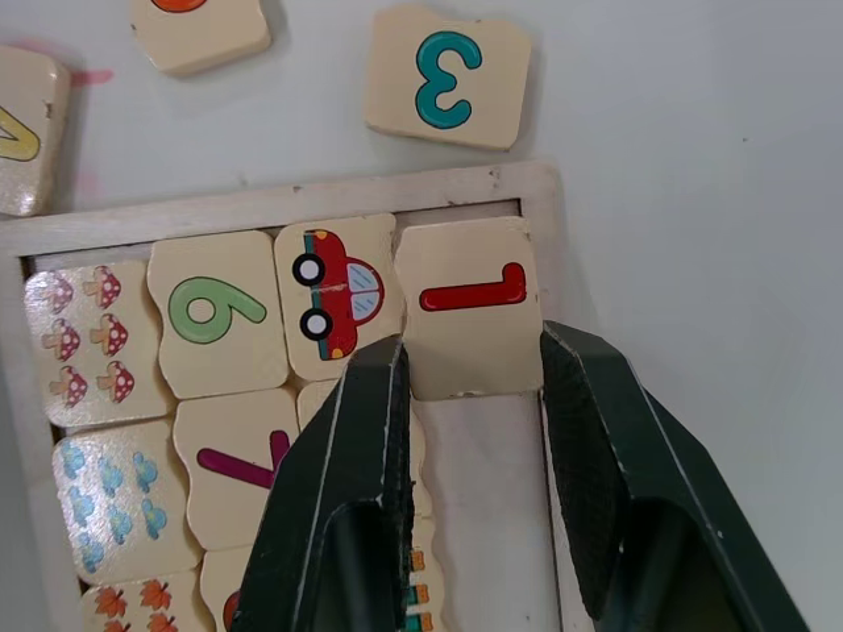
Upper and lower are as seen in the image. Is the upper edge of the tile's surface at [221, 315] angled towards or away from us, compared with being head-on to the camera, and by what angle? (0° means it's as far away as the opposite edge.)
6 degrees towards us
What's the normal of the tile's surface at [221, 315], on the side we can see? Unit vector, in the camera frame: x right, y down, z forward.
x=0.04, y=0.09, z=-0.99
